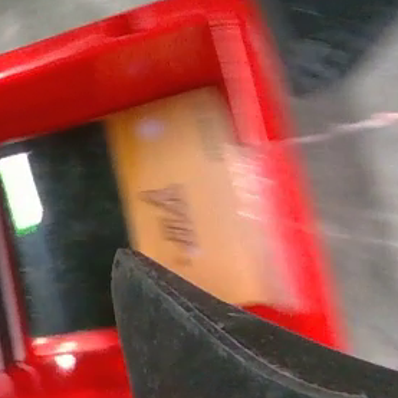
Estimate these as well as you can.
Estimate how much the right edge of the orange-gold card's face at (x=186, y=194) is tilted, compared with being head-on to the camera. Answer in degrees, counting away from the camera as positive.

-4

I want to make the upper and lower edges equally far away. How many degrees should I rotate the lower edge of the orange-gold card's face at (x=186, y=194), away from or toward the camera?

turn it away from the camera by 2 degrees

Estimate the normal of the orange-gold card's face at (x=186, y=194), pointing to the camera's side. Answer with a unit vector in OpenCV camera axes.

[-0.05, -0.03, -1.00]

